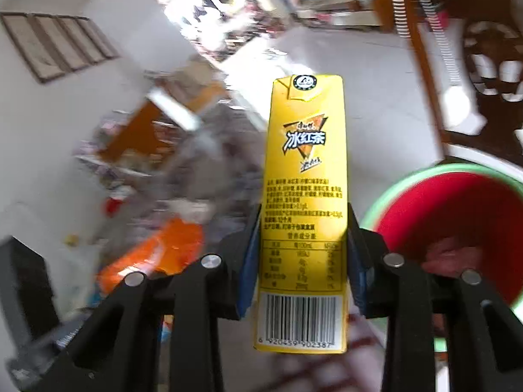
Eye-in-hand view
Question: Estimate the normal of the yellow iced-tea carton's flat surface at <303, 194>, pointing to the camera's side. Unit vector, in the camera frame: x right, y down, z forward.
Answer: (-0.21, -0.24, -0.95)

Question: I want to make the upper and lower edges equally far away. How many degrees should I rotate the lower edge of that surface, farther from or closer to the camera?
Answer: turn it farther from the camera by 14 degrees

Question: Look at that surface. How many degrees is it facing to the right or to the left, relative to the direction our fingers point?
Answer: left by 5 degrees

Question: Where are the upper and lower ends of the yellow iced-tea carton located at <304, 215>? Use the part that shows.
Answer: <305, 73> and <303, 354>

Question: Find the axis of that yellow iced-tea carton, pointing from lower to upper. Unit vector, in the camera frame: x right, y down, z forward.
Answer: (0.06, -0.97, 0.24)

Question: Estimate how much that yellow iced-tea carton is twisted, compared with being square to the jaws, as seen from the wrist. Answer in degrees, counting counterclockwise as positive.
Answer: -1

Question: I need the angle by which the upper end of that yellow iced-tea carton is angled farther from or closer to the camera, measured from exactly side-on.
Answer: farther by 13 degrees

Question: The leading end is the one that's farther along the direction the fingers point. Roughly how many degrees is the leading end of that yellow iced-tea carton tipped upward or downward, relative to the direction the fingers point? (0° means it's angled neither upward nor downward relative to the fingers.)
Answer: up by 50 degrees

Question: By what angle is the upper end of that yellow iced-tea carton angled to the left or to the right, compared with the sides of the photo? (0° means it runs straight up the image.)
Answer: 0 degrees

